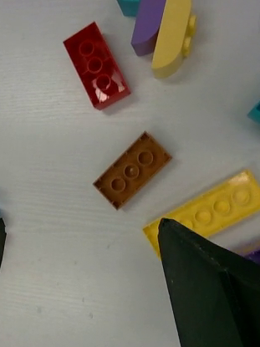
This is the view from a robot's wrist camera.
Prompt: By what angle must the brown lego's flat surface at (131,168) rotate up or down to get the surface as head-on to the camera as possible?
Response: 0 degrees

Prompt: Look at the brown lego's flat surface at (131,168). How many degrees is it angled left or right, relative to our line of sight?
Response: 10 degrees left

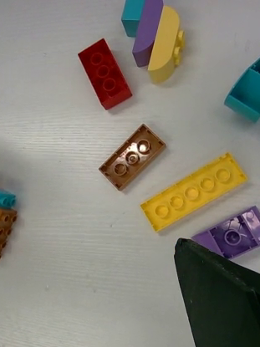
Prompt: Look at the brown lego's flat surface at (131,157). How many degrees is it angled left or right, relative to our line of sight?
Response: 12 degrees left

